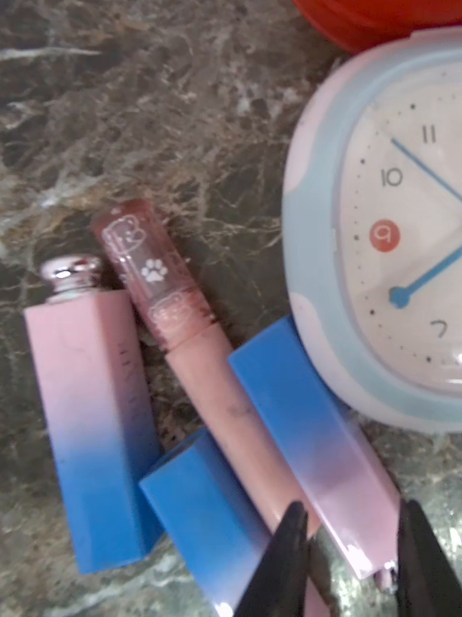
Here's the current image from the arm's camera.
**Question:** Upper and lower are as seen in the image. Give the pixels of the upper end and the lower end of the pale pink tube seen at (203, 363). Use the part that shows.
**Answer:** (117, 204) and (289, 524)

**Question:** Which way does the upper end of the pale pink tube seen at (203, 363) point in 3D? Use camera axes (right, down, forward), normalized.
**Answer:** (-0.49, -0.87, 0.07)

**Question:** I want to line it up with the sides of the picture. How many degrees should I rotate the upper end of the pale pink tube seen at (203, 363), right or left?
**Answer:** Turn it right by 28°

